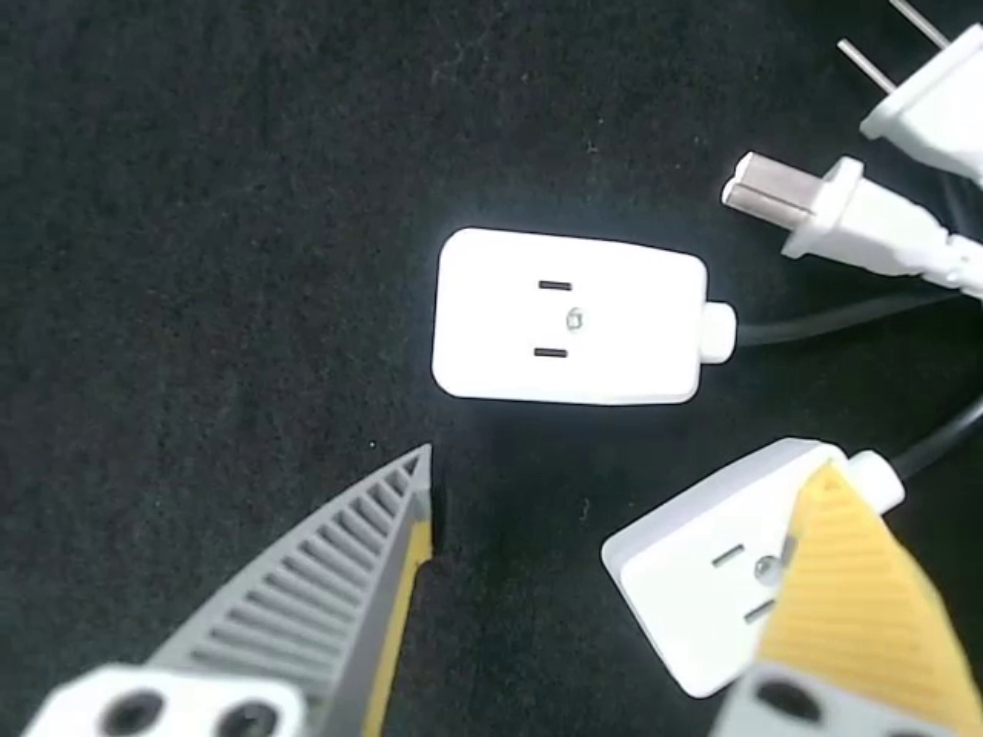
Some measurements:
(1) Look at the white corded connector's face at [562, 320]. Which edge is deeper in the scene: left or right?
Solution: right
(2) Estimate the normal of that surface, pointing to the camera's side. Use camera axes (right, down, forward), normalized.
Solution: (0.19, 0.10, -0.98)
